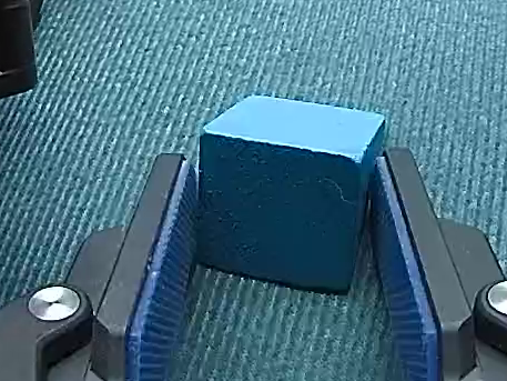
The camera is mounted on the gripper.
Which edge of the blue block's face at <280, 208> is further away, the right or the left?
Left
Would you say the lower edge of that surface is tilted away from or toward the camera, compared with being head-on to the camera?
Away
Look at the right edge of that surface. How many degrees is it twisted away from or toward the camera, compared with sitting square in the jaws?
15° toward
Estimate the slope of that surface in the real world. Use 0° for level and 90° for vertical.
47°
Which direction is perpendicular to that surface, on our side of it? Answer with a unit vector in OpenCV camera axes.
[-0.31, 0.39, -0.87]
